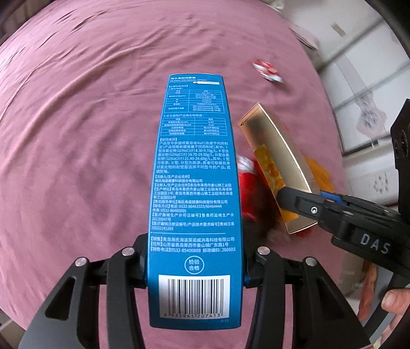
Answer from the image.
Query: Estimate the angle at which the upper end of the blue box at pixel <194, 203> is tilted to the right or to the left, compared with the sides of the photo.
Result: left by 1°
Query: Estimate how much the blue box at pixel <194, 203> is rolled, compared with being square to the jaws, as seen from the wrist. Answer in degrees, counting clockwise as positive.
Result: -1
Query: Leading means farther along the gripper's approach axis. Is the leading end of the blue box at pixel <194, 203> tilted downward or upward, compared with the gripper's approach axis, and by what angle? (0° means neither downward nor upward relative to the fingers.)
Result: up by 53°
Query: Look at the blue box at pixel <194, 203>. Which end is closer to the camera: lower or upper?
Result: lower
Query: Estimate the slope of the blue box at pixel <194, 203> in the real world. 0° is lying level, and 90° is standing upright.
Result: 10°
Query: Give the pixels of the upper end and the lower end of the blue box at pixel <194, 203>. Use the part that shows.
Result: <193, 73> and <197, 331>
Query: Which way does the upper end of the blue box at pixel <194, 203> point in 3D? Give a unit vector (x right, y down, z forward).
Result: (-0.04, -0.92, 0.40)
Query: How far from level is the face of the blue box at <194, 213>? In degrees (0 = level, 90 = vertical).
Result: 18°
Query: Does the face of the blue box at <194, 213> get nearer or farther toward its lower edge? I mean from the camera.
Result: nearer
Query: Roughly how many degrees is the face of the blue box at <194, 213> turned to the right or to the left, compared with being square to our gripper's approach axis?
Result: left by 2°
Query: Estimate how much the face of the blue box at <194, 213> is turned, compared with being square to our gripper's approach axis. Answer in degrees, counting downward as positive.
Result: -37
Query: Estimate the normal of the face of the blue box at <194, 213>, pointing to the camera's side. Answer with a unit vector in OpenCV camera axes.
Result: (0.04, -0.40, -0.92)
